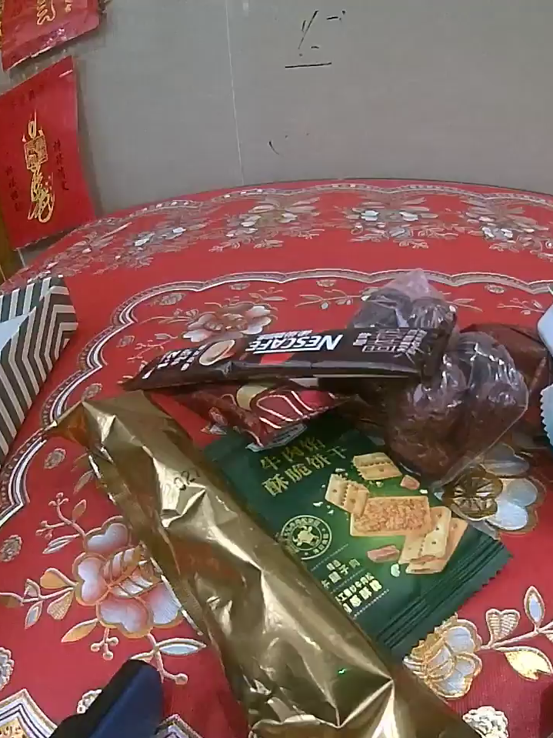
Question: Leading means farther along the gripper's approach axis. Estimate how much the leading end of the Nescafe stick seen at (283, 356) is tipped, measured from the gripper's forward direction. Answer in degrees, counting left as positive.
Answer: 62

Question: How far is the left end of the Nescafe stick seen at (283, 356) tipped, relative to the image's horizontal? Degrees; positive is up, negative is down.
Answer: -4

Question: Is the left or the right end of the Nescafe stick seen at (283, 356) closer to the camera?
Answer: The right end

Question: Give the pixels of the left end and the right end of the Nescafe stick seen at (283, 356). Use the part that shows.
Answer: (122, 375) and (445, 351)

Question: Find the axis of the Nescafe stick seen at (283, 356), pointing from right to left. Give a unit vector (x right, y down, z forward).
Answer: x=-0.79, y=0.04, z=0.61

